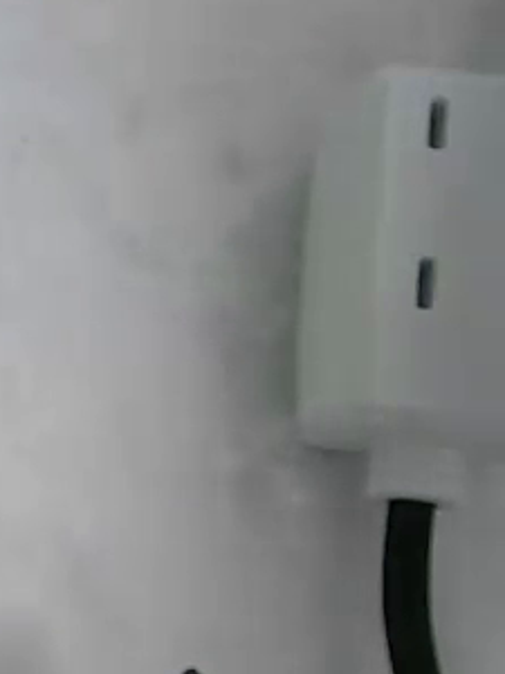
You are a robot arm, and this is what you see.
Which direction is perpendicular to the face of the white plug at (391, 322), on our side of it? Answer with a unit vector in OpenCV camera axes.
x=0.21, y=-0.25, z=-0.95

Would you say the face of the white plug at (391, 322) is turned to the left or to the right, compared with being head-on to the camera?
to the right

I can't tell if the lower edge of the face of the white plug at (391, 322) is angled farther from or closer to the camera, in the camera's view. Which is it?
closer to the camera

